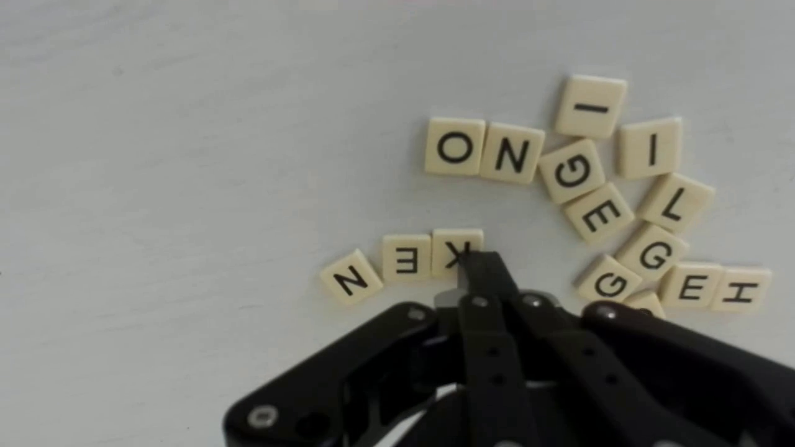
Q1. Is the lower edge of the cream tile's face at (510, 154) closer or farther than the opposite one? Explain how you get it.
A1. Normal (right, down, forward): (-0.03, 0.43, -0.90)
Result: farther

